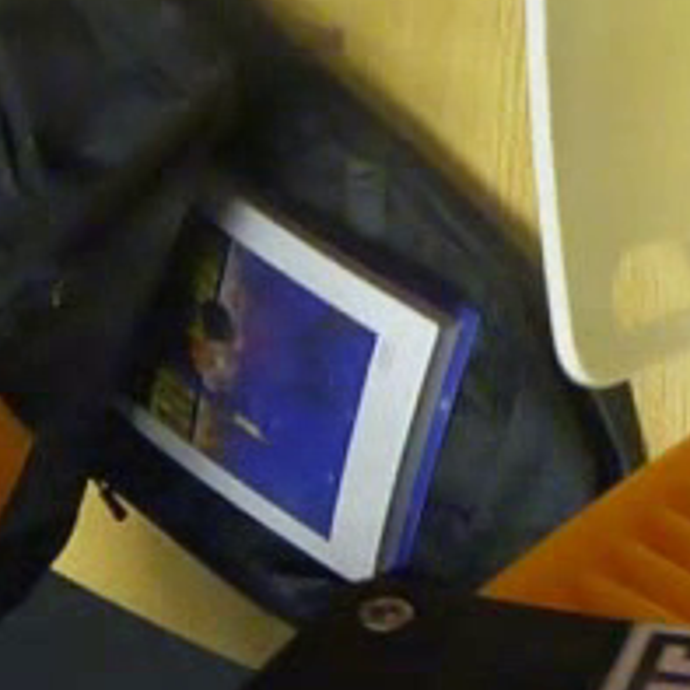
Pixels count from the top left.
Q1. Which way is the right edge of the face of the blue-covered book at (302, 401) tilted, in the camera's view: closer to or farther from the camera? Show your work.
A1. Normal (right, down, forward): x=-0.61, y=0.29, z=-0.74
Result: closer to the camera

